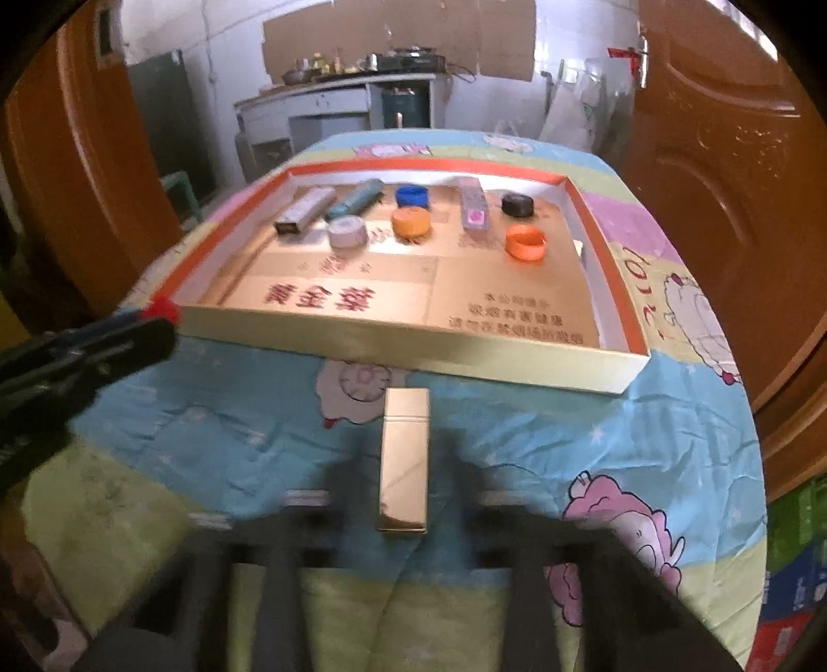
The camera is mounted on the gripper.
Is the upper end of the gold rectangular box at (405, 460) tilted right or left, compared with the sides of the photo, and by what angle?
right by 3°
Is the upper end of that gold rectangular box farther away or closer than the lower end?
farther away
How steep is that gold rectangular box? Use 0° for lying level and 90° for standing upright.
4°
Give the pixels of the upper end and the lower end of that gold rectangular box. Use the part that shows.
(408, 387) and (402, 532)
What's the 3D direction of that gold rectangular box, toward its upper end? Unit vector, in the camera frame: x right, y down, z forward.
[0.03, -0.71, 0.70]
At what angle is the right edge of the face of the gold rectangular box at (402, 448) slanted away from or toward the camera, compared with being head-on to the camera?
toward the camera by 2°
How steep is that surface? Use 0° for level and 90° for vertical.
6°
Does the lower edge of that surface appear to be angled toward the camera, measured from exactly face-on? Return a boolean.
true
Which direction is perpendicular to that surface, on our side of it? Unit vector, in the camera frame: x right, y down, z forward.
[0.00, -0.71, -0.70]
